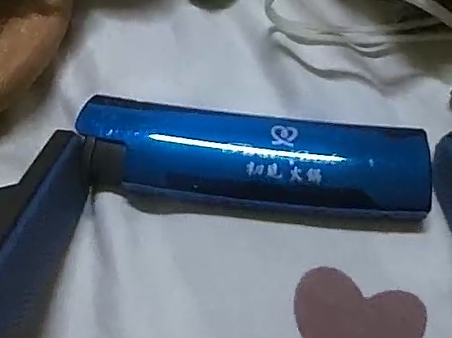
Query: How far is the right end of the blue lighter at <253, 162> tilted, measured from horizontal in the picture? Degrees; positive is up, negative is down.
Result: -7
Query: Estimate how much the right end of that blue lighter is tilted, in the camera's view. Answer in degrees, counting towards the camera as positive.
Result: 2
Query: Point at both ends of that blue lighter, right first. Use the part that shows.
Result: <434, 178> and <73, 132>
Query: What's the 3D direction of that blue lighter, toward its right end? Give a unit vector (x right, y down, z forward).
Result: (0.99, 0.14, -0.08)
